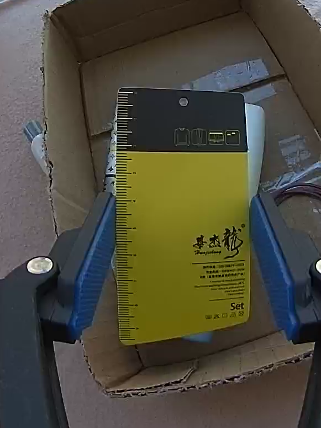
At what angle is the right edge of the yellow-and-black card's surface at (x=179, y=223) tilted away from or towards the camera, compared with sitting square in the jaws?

9° away.

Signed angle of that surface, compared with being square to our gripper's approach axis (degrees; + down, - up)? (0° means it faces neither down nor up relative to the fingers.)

-28

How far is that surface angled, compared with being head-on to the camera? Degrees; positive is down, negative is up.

5

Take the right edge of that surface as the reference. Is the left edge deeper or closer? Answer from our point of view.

Closer.

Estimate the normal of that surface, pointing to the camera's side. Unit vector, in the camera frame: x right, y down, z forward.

(0.09, 0.07, -0.99)

